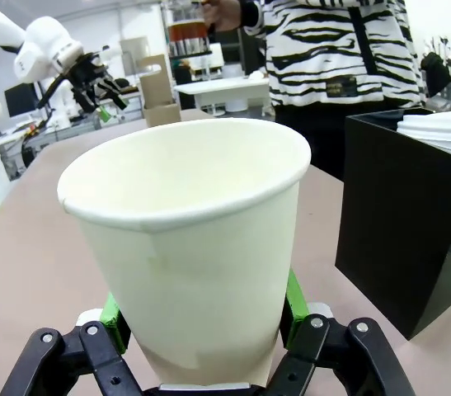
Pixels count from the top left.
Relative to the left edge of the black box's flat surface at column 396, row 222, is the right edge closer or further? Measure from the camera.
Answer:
closer
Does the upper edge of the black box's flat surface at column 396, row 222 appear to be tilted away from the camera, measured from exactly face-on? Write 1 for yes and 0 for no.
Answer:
0
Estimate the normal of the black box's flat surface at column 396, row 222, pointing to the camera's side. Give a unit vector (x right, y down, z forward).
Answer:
(-0.93, 0.25, -0.27)
